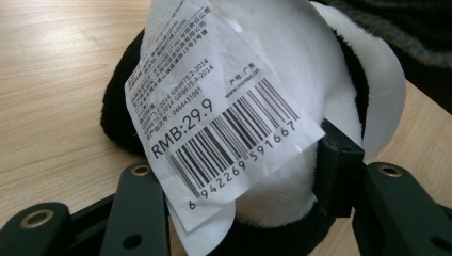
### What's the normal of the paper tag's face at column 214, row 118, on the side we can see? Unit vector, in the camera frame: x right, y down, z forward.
(-0.34, 0.03, -0.94)

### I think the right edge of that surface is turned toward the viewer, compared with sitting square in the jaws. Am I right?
Yep.

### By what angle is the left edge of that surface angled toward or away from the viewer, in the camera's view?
22° away.

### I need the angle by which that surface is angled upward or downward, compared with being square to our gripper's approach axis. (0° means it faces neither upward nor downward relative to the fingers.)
16° up.

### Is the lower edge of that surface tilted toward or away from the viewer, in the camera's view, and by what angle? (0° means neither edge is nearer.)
0°.

